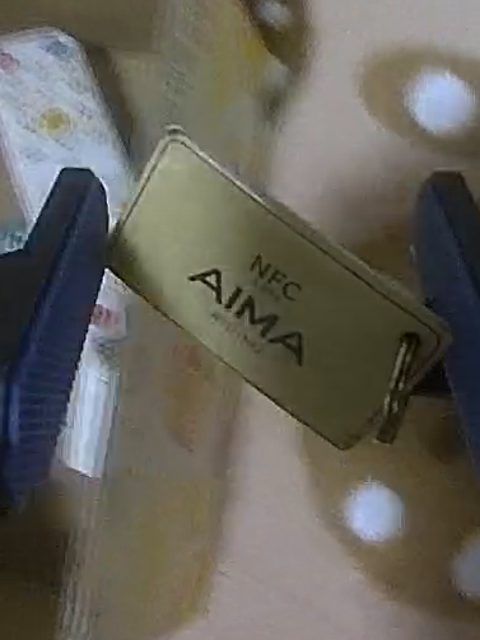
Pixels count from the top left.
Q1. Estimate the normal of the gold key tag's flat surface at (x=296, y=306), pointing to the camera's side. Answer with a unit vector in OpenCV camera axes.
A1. [-0.28, 0.21, -0.94]

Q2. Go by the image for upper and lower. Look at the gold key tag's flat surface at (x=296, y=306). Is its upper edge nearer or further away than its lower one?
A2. nearer

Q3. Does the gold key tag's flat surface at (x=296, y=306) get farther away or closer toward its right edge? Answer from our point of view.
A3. closer

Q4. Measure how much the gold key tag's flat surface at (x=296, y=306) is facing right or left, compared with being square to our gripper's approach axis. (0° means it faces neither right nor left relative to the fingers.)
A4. 17° left

